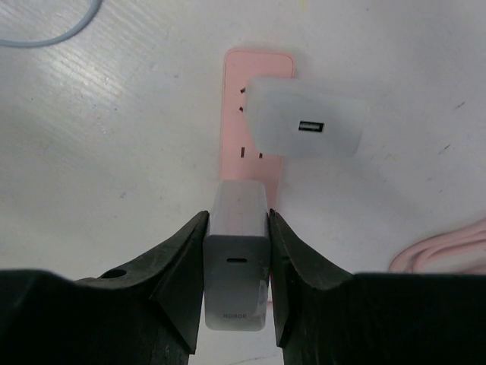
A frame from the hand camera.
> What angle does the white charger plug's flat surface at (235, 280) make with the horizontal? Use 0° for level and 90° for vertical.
8°.
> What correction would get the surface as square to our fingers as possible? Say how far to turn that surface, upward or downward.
Turn it down by 30°.
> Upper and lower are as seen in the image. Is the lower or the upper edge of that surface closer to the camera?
Upper.
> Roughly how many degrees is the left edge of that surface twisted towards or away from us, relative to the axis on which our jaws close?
Towards by 2°.
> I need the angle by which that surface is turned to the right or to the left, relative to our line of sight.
0°.
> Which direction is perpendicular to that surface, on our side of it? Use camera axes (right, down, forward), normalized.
x=0.01, y=0.35, z=-0.94
